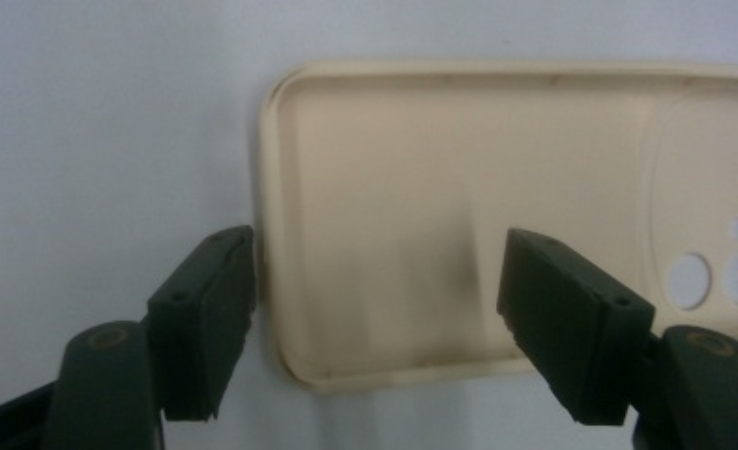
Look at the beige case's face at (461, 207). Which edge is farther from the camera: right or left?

right

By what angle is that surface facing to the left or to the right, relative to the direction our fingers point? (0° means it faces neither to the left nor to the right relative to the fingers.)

right by 9°

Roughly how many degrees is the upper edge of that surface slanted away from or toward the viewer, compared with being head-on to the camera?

0°

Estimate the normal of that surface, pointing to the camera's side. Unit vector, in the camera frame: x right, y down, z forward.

x=0.22, y=0.05, z=-0.97

